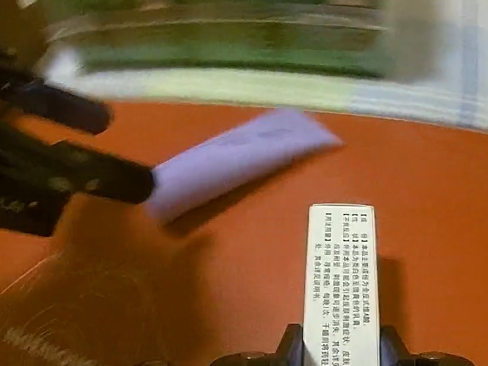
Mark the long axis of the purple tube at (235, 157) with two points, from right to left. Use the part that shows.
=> (329, 115) and (144, 203)
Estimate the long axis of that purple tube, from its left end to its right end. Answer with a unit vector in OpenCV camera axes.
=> (0.83, -0.42, 0.37)
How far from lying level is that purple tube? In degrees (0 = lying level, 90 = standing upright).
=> 10°
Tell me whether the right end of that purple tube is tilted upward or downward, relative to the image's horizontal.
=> upward
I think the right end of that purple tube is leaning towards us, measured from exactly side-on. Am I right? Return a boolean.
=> false
